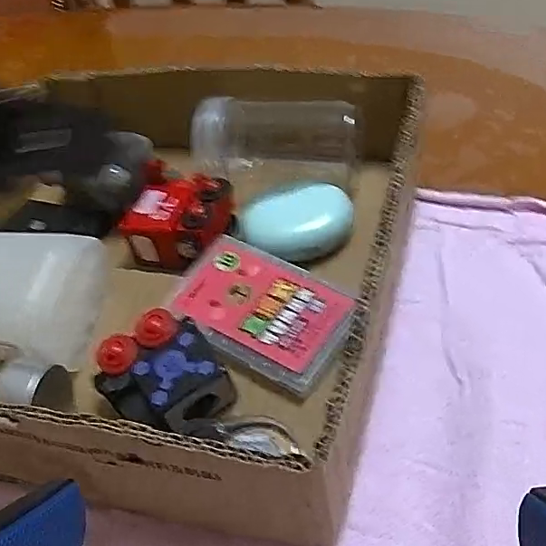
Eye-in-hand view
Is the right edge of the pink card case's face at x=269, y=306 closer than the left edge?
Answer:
Yes.
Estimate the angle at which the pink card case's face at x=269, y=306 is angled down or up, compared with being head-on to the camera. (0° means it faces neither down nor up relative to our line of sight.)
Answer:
39 degrees up.
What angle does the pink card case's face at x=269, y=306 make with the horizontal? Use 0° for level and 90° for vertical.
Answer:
2 degrees.
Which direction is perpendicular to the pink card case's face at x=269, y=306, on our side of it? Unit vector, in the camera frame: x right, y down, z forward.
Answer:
x=-0.13, y=-0.66, z=-0.74
